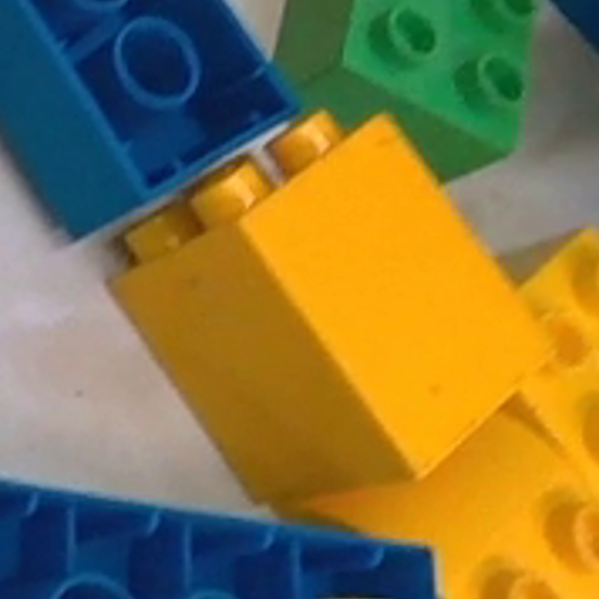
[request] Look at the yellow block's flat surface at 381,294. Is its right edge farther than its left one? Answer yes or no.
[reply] yes
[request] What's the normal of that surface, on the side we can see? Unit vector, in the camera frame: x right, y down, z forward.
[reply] x=0.61, y=-0.26, z=-0.75
